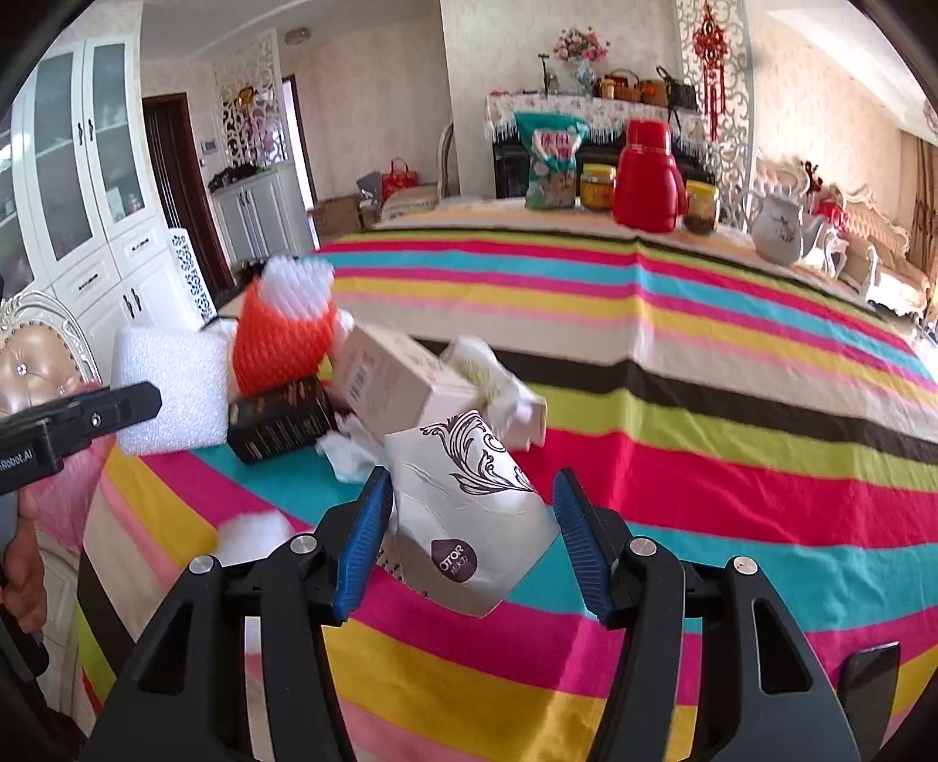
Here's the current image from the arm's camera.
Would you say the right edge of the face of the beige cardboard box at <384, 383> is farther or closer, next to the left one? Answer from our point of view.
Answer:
Closer.
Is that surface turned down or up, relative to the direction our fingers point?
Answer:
Up.
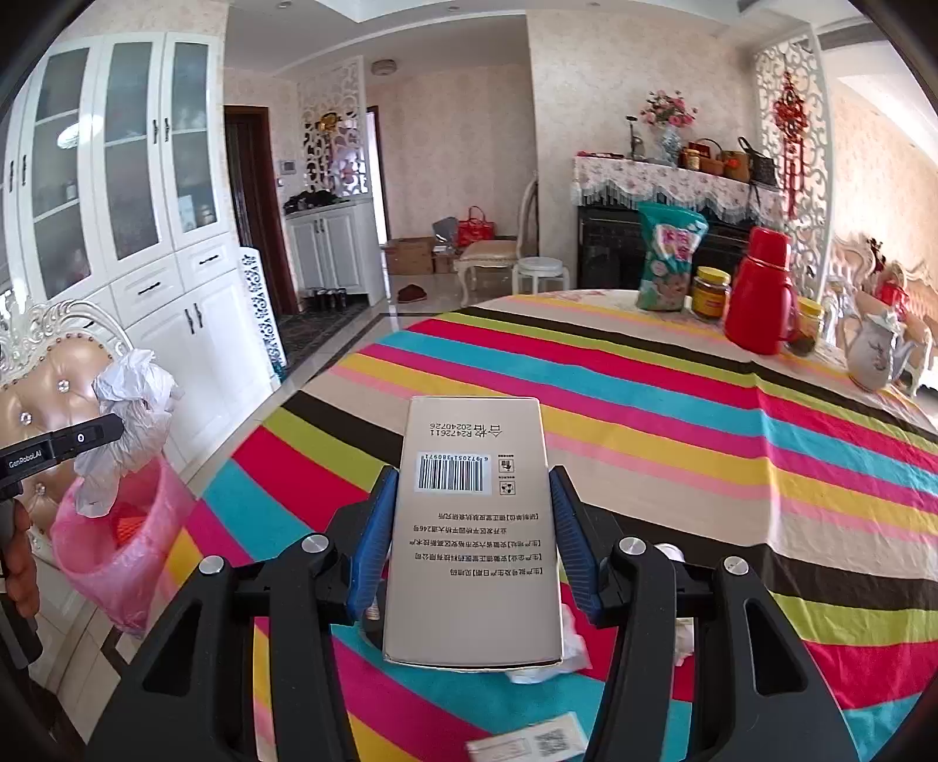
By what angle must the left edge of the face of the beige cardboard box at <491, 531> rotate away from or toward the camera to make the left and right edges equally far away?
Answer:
Turn it away from the camera by 7°.
